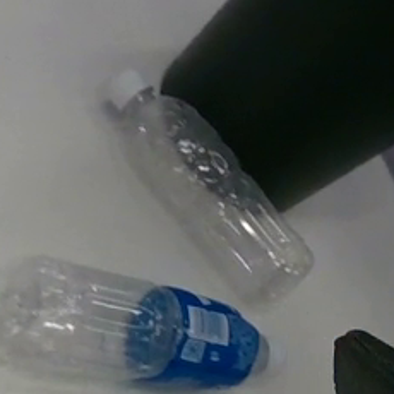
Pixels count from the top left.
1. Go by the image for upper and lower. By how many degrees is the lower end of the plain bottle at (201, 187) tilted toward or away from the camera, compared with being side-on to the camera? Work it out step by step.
Ends: lower (287, 292); upper (113, 81)
Axis, upper to lower (right, down, forward): x=0.63, y=0.76, z=-0.12
Result: 7 degrees toward.
